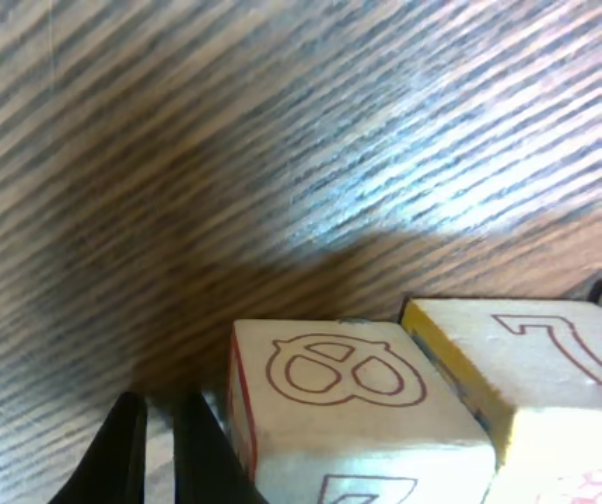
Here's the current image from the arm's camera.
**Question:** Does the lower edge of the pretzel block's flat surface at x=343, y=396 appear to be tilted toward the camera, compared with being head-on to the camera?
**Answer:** yes

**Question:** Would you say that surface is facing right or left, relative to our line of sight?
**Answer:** right

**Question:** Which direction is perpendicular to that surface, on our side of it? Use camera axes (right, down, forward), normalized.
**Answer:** (0.09, -0.90, -0.43)

